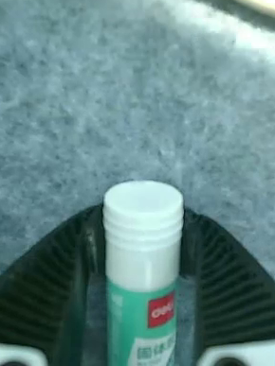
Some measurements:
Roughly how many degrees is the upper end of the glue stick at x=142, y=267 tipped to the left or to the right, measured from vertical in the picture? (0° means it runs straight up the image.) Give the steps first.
Ends: upper x=141, y=181; lower x=143, y=365
Result: left by 1 deg
